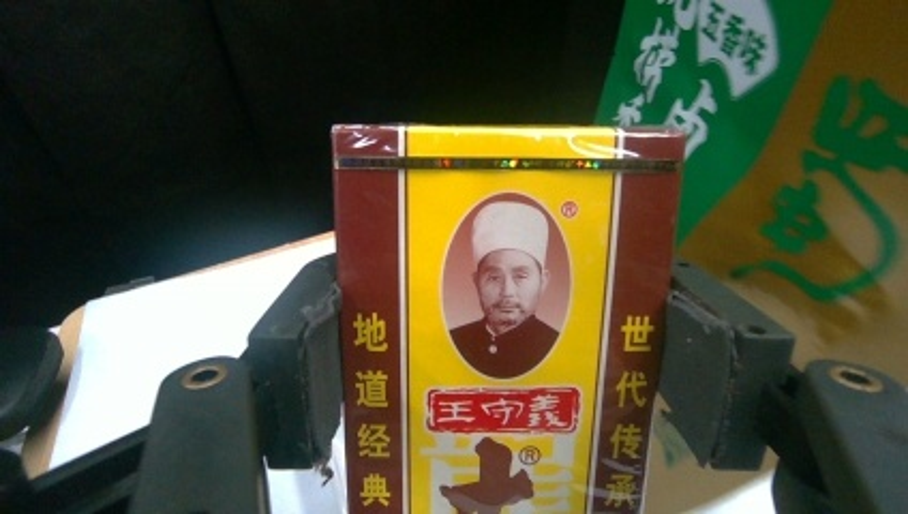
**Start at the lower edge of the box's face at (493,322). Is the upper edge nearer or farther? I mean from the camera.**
Nearer.

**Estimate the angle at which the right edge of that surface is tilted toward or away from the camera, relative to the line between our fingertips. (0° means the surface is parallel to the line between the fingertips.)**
0 deg.

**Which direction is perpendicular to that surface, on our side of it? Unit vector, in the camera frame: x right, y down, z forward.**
[0.01, 0.20, -0.98]

